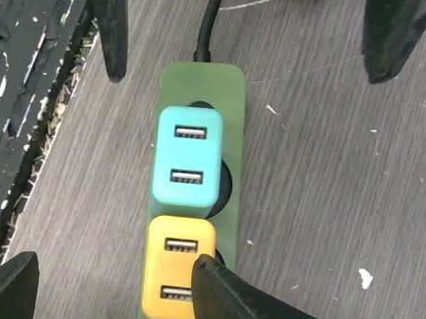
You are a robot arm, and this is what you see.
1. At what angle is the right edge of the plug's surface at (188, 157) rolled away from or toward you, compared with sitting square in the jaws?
Toward by 5°.
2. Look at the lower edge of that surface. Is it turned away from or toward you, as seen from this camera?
Toward.
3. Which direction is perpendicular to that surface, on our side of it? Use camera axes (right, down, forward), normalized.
(0.14, -0.28, -0.95)
